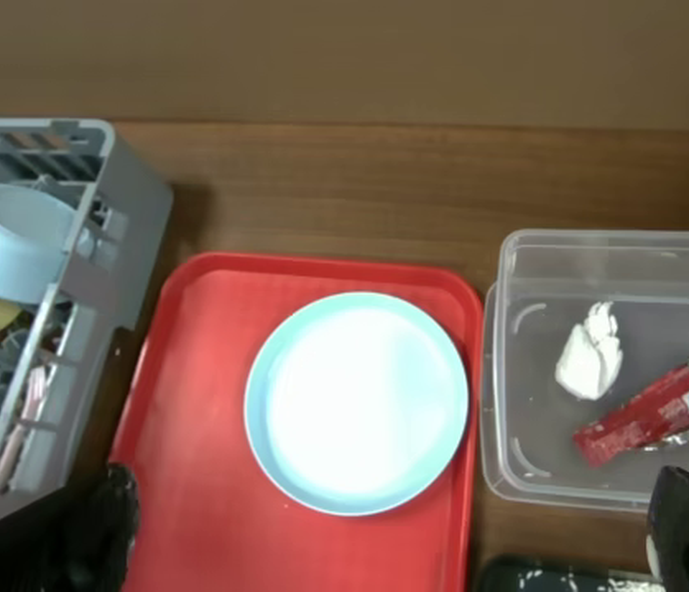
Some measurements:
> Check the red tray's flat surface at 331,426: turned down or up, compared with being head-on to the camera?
up
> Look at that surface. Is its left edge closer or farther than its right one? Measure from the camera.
farther
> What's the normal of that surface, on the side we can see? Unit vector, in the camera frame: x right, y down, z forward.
(-0.19, -0.39, -0.90)
